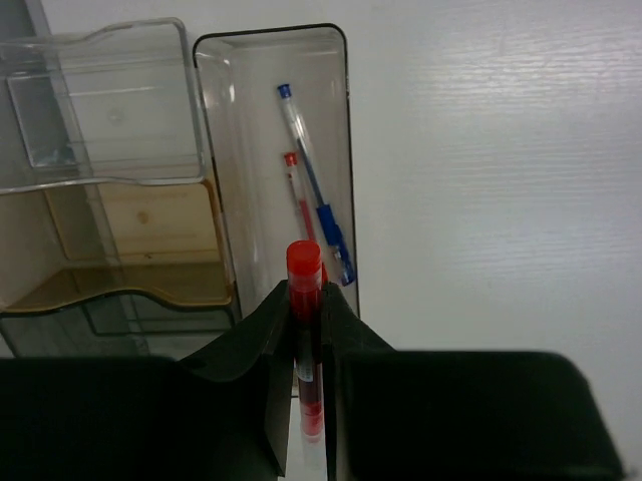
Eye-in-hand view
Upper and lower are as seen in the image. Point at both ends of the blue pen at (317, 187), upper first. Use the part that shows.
(282, 85) and (350, 283)

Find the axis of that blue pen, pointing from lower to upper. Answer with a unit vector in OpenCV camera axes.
x=-0.32, y=-0.90, z=-0.29

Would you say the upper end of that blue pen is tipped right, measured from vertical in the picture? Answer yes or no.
no

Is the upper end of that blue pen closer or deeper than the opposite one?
closer

